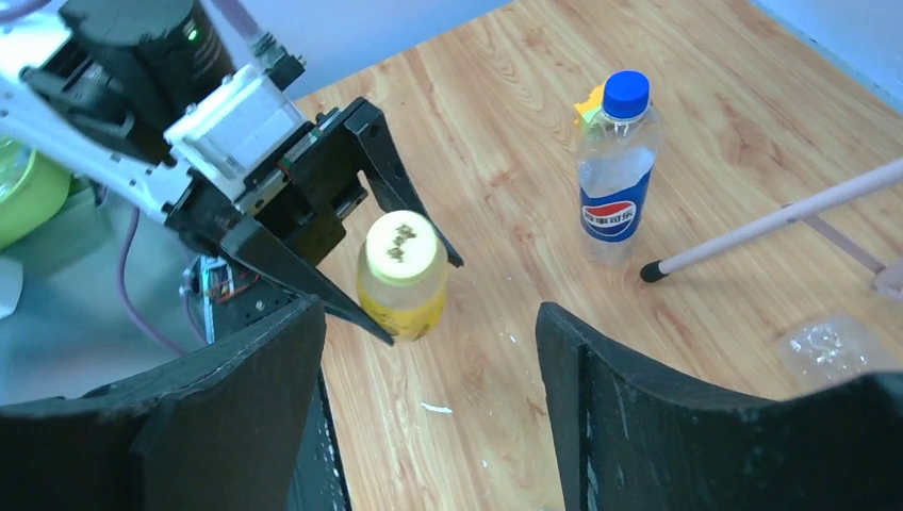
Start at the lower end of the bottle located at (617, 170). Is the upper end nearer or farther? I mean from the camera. Nearer
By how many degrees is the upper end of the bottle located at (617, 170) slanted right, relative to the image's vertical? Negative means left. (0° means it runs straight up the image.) 9
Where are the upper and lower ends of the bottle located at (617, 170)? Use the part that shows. (631, 70) and (602, 262)
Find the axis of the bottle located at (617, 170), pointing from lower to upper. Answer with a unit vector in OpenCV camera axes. [-0.17, -0.60, -0.78]
